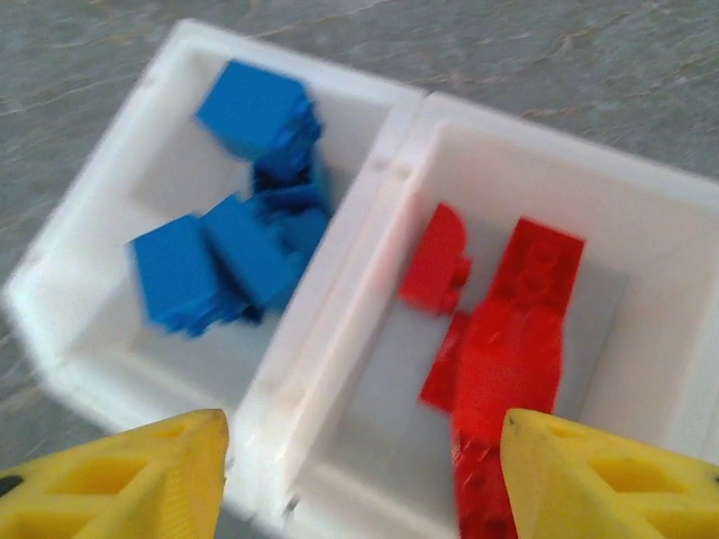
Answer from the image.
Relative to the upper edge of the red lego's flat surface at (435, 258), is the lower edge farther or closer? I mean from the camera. closer
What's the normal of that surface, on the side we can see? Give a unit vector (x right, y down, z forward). [-0.09, -0.27, -0.96]
